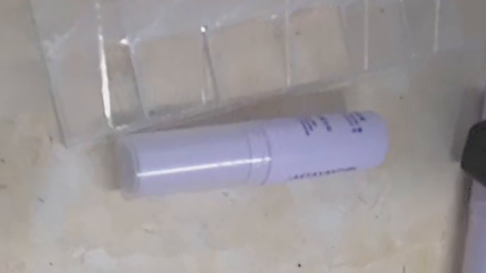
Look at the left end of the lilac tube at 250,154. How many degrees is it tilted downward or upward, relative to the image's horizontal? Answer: 7 degrees downward
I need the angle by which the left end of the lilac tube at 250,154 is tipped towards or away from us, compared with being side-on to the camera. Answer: 28 degrees towards us
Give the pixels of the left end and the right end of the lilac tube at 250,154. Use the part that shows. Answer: 119,171 and 388,137
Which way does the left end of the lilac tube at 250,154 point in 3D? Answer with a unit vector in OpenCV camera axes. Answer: (-0.89, 0.09, -0.45)
